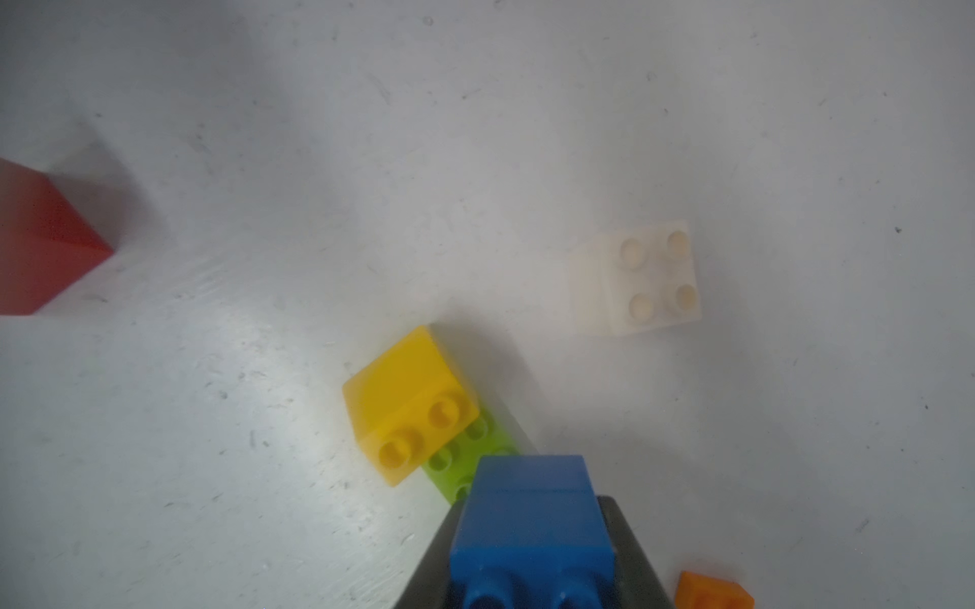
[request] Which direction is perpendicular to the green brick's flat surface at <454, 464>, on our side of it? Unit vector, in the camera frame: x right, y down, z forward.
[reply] (0.09, -0.04, -0.99)
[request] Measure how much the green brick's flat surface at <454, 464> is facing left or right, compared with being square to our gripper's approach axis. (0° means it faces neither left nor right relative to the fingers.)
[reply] 8° right.
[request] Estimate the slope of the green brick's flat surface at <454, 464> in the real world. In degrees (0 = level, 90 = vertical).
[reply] 5°.
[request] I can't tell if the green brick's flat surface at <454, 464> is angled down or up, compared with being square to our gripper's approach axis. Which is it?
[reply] Up.
